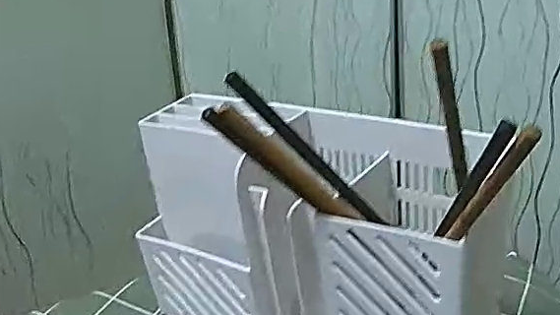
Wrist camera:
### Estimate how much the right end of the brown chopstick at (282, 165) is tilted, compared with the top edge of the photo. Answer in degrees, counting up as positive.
-39

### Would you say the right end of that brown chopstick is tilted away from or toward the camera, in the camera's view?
Away

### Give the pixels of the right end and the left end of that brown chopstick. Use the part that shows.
(357, 225) and (207, 105)

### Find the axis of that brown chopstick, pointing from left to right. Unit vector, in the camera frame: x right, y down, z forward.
x=0.72, y=0.57, z=0.40

